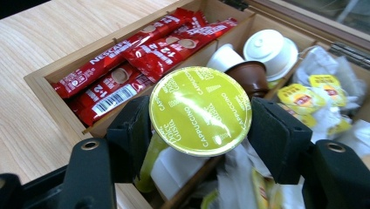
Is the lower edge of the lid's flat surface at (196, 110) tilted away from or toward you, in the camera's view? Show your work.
Normal (right, down, forward): x=0.06, y=-0.50, z=-0.87
Result: toward
